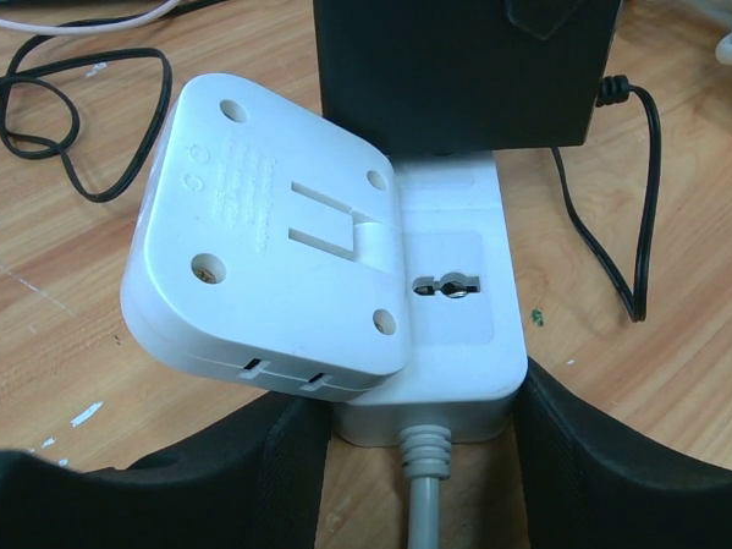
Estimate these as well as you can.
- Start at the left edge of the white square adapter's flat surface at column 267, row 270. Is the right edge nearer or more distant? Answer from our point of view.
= More distant
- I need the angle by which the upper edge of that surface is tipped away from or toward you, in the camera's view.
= 33 deg away
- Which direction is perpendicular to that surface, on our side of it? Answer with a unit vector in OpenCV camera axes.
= (0.54, -0.50, -0.68)
